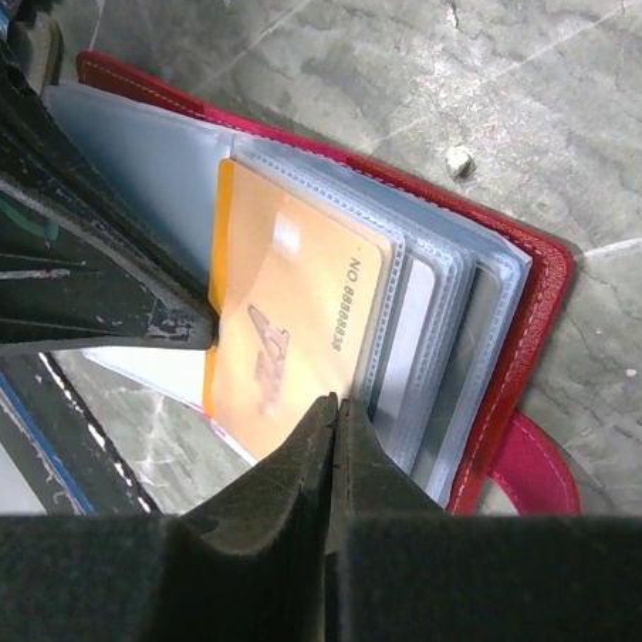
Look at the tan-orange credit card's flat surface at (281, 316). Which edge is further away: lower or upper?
lower

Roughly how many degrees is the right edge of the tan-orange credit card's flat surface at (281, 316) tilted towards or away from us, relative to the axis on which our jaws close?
towards by 39°

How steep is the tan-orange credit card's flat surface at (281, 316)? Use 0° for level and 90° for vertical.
4°

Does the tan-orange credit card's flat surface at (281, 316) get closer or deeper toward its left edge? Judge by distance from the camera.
deeper

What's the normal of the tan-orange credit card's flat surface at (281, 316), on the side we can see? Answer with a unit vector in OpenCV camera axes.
[-0.68, 0.28, -0.67]

